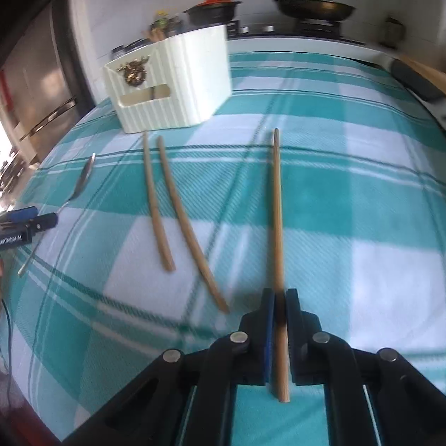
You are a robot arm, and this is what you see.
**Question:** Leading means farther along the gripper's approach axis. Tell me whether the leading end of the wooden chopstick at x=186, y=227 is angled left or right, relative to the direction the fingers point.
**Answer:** Left.

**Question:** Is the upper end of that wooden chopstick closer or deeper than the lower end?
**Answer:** Deeper.

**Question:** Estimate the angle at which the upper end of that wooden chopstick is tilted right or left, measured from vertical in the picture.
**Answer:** 21 degrees left.

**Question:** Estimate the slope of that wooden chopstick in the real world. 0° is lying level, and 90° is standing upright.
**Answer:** 0 degrees.

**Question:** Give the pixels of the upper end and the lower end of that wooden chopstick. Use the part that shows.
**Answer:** x=157, y=136 and x=226, y=313

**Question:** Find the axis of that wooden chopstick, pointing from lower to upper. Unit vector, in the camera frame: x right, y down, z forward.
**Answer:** x=-0.39, y=-0.70, z=0.60

